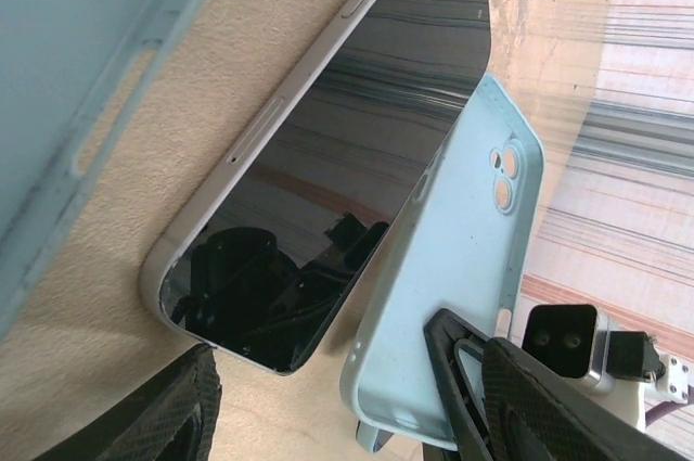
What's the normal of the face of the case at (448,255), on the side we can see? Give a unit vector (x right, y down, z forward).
[0.66, 0.07, -0.75]
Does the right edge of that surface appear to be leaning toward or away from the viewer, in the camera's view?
away
